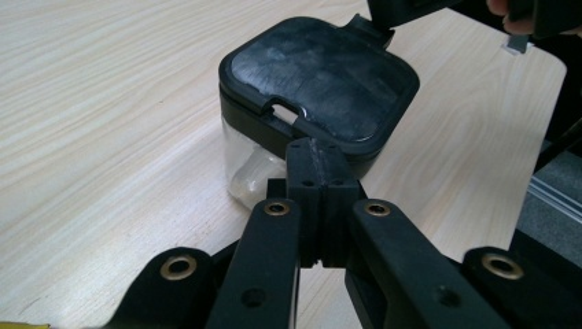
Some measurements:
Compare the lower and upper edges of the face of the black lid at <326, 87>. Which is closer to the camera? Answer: lower
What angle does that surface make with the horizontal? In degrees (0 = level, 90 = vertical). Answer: 2°
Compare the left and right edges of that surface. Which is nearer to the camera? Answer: left
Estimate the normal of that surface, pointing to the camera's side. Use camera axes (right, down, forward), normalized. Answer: (0.15, -0.56, -0.81)
